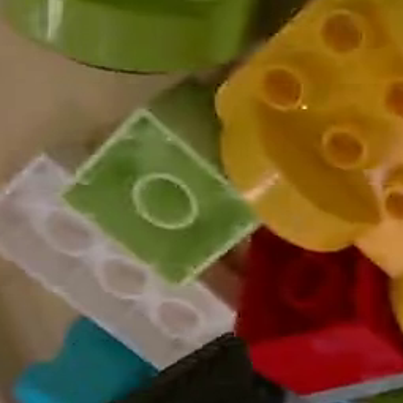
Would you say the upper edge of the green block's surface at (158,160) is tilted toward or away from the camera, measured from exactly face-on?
toward
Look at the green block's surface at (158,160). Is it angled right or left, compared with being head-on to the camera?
left
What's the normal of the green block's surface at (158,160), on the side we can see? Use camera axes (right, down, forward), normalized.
[-0.44, 0.49, -0.75]
